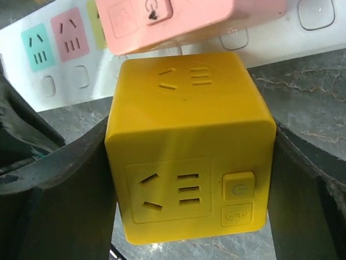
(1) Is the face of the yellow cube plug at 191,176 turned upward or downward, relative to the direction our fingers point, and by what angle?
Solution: Upward by 26 degrees.
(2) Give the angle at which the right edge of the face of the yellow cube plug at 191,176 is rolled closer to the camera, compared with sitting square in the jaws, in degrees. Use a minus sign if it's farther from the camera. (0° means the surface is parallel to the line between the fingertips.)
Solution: -7
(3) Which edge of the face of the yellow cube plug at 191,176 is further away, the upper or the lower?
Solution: The lower edge.
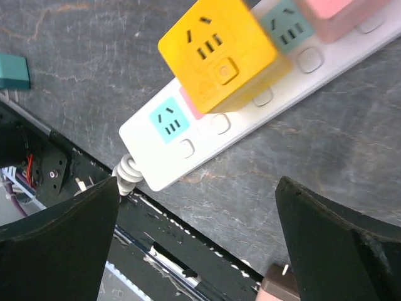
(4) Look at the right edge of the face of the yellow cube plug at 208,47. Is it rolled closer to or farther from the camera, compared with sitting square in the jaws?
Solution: Closer to the camera.
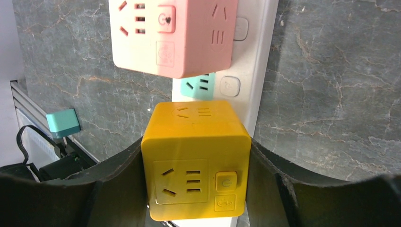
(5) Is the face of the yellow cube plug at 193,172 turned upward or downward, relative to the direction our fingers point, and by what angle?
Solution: Upward by 34 degrees.
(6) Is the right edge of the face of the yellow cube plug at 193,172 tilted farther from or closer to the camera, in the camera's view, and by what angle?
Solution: Farther from the camera by 2 degrees.
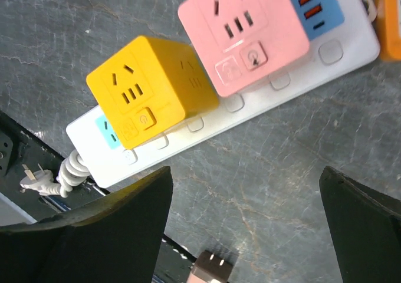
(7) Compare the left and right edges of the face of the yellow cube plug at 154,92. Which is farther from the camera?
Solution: The left edge.
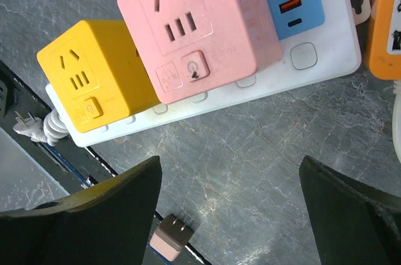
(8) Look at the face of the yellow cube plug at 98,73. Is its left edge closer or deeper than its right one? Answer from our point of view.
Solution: Deeper.
